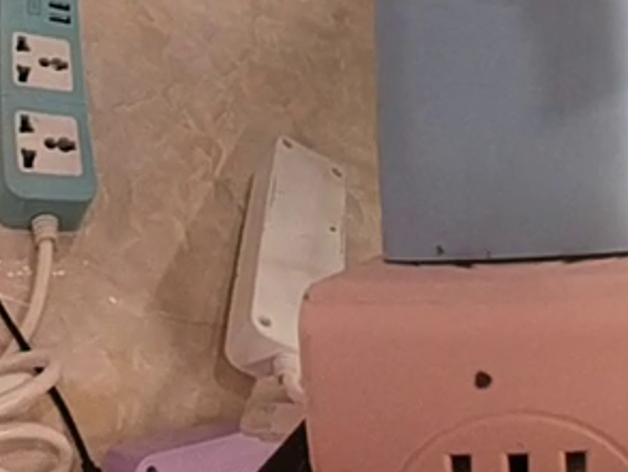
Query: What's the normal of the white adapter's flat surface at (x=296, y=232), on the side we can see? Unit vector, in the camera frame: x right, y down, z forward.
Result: (0.50, -0.49, -0.71)
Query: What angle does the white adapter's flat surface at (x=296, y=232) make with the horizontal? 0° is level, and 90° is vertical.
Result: 2 deg
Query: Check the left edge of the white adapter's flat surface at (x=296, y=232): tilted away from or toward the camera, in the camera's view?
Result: toward
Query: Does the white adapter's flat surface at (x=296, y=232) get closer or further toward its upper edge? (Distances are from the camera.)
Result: further
